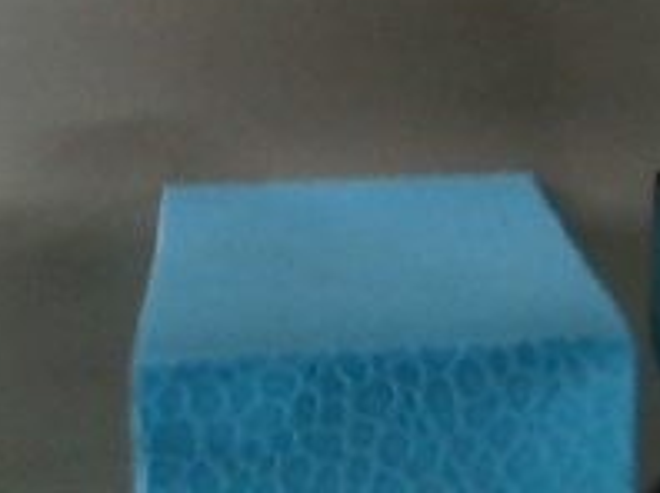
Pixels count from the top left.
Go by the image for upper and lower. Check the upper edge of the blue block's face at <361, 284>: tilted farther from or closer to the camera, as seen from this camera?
farther
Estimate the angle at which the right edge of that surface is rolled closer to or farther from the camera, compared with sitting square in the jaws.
1 degree farther
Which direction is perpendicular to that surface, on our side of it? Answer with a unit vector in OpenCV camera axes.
(-0.01, -0.92, -0.40)
